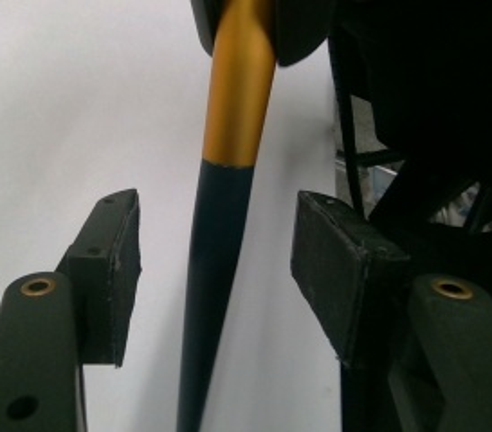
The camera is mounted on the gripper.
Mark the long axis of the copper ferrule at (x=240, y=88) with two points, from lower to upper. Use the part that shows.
(x=233, y=166) and (x=249, y=0)
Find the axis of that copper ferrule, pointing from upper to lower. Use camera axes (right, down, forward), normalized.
[-0.11, 0.95, 0.30]
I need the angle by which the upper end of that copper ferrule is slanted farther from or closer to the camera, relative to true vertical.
farther from the camera by 33°
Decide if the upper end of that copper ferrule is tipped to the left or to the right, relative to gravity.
to the left
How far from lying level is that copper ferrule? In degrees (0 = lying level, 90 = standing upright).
52°
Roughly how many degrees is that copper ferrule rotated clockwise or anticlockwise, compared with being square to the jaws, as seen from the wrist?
clockwise by 3°
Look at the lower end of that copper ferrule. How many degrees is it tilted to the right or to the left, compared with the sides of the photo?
to the left by 6°
